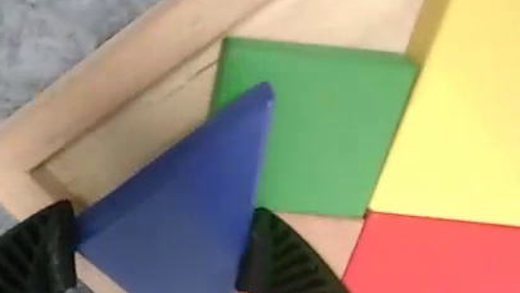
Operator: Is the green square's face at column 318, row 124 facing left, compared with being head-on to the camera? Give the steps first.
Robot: Normal (right, down, forward): [0.24, 0.56, -0.79]
Result: no
